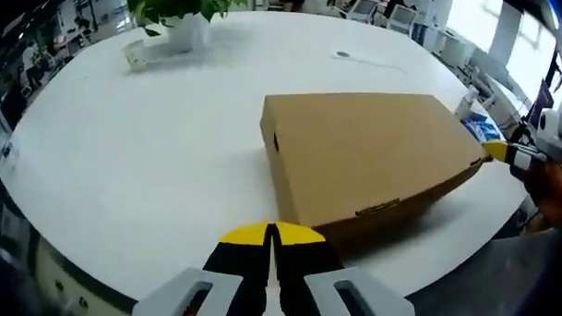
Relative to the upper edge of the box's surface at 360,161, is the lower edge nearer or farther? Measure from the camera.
Nearer.
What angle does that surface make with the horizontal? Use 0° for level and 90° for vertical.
2 degrees.
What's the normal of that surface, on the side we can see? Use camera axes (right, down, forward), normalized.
(0.04, -0.61, -0.79)
